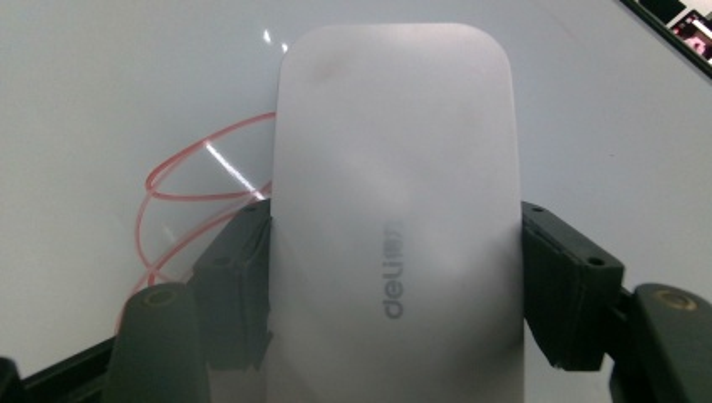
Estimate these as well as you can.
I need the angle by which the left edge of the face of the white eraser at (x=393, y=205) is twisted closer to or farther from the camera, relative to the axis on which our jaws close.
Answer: farther by 2°
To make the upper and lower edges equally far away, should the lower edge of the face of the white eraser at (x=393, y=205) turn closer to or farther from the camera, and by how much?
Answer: turn it farther from the camera by 9°
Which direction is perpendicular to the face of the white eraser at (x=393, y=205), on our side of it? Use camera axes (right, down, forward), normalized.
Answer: [-0.03, -0.16, -0.99]
